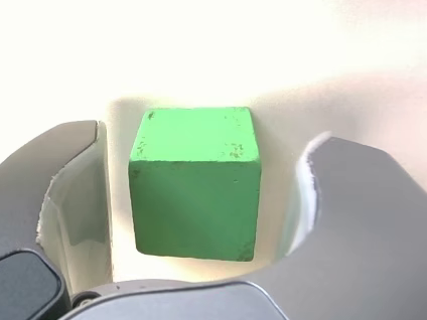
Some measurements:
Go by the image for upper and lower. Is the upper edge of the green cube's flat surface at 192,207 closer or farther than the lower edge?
Closer.
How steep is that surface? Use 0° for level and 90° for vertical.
7°.
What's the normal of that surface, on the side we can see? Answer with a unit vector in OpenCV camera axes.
(0.04, 0.39, -0.92)
